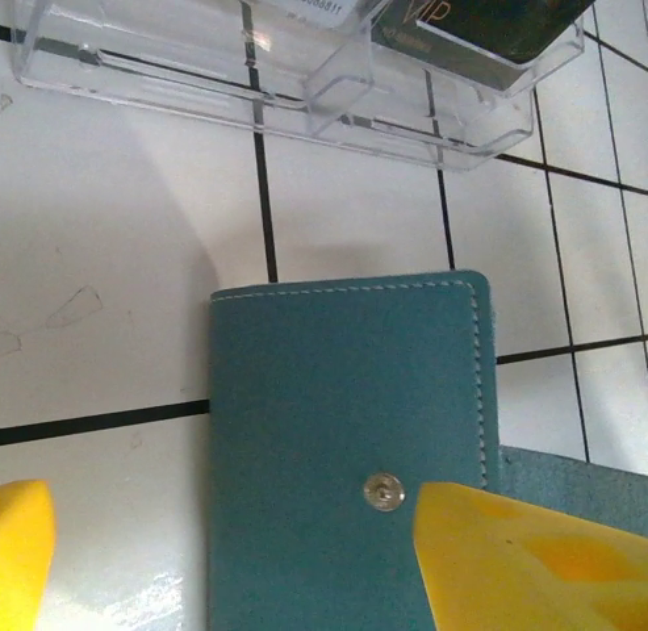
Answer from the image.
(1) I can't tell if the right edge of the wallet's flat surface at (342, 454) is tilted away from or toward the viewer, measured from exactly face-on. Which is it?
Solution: Toward the viewer
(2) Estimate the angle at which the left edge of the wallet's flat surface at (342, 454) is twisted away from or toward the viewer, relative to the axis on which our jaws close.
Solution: 23° away from the viewer
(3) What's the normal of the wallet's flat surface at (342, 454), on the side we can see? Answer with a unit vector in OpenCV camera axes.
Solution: (-0.22, -0.08, -0.97)
